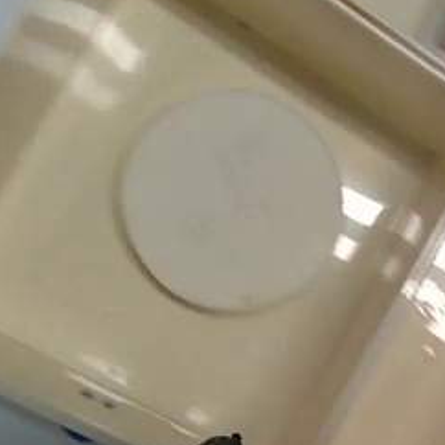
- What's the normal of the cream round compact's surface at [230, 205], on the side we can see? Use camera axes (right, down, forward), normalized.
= [0.03, -0.08, -1.00]
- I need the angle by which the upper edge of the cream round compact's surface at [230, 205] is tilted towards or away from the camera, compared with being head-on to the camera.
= 6° away from the camera
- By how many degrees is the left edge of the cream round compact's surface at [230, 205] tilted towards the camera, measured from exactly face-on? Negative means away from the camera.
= 2
